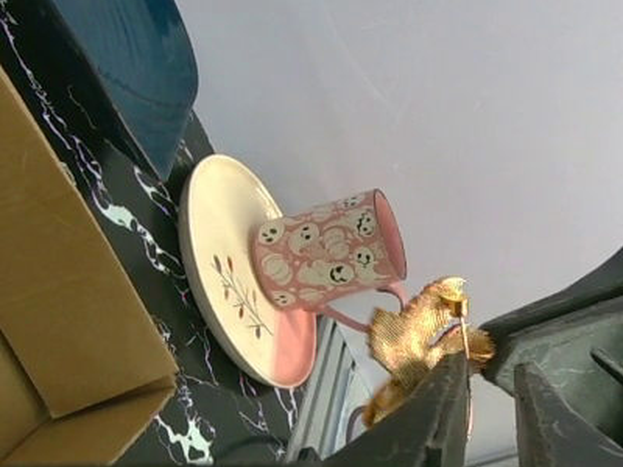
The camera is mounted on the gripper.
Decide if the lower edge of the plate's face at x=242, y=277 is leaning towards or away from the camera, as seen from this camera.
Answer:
Towards the camera
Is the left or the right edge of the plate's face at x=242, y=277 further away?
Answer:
The right edge
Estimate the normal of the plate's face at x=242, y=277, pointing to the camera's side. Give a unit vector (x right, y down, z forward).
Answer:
x=0.90, y=-0.28, z=-0.33
